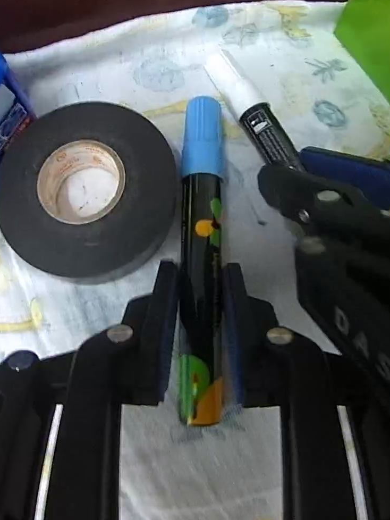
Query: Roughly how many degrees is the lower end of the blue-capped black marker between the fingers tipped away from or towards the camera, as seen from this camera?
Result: 15 degrees towards.
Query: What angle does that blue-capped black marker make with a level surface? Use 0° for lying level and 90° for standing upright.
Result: 0 degrees.
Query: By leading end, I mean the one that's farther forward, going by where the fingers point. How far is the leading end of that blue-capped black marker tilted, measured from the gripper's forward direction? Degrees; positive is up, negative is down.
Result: 51
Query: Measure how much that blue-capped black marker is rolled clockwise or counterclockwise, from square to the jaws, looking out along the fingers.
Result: 2 degrees clockwise.
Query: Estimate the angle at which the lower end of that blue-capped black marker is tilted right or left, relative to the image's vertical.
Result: 1 degree left.
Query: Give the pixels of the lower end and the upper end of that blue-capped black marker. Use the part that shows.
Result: column 197, row 426 and column 205, row 96
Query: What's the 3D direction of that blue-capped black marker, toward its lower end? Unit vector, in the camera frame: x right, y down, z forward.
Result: x=-0.03, y=0.98, z=-0.21
